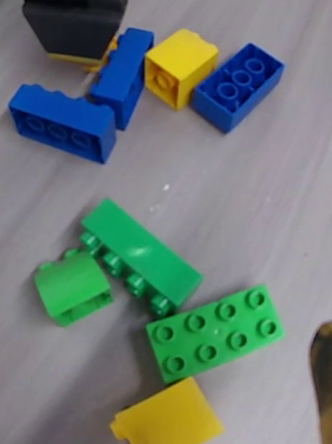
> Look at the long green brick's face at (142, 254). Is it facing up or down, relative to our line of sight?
up
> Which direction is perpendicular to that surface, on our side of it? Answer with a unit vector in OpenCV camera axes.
(0.03, -0.36, -0.93)
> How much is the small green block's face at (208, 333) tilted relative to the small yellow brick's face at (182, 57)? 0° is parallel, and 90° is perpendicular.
3°
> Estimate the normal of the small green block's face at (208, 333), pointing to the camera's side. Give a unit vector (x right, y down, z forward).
(0.04, -0.39, -0.92)
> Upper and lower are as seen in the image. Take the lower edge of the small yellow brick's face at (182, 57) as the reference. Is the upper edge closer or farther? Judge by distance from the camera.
farther
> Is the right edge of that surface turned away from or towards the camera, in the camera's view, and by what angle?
away by 7°
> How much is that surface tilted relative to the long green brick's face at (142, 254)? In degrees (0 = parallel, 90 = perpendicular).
2°
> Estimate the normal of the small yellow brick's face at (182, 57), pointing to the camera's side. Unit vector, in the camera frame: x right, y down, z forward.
(0.07, -0.35, -0.93)
